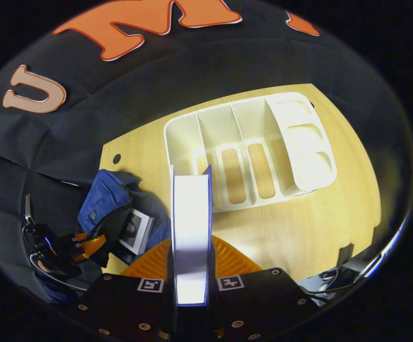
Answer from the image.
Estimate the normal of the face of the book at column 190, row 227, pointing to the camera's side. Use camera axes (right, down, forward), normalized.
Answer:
(0.04, -0.23, -0.97)
